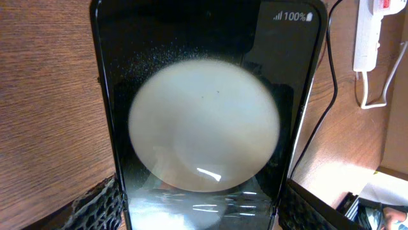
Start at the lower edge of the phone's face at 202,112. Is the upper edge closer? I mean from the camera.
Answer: Yes
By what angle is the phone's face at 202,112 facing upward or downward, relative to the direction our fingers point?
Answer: Up by 3 degrees
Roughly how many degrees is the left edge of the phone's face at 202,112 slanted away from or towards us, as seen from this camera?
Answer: Away by 2 degrees
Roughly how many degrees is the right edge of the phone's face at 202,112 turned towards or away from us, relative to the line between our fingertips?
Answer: Towards by 1 degree
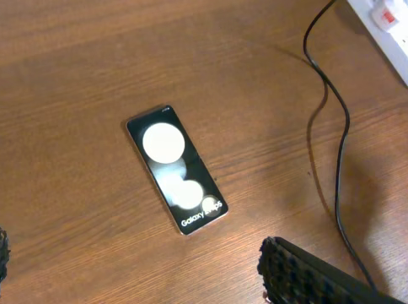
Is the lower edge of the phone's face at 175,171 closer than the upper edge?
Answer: Yes
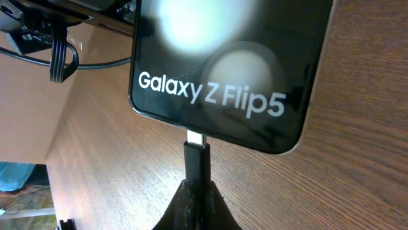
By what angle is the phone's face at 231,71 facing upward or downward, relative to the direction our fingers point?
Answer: Up by 20 degrees
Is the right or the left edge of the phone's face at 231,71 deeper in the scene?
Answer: Left
